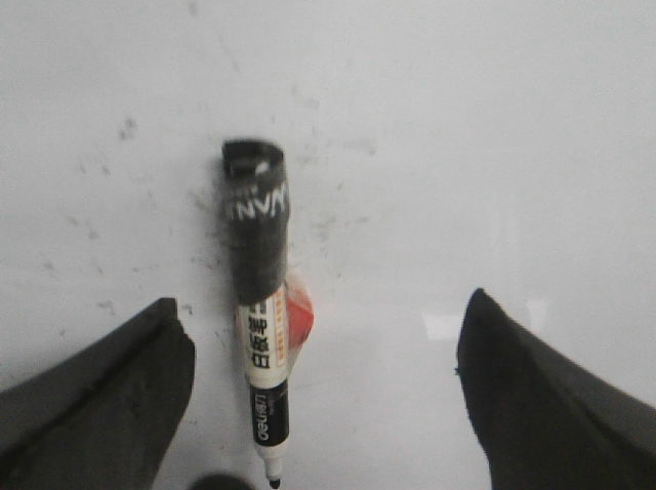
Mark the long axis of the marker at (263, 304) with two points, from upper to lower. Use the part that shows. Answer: (254, 139) and (272, 489)
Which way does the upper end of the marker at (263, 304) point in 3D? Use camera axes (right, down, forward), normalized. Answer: (0.01, -0.87, -0.49)
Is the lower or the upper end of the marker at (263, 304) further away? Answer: The lower end.
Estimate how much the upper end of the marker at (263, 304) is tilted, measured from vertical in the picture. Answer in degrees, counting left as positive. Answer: 3
